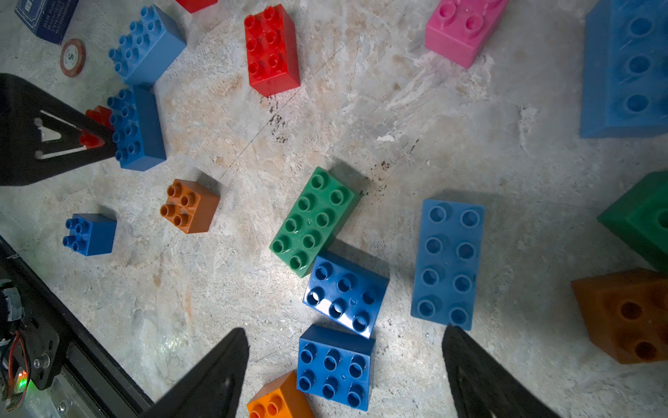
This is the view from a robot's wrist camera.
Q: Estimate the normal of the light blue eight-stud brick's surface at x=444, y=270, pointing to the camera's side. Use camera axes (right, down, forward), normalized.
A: x=-0.33, y=-0.03, z=-0.94
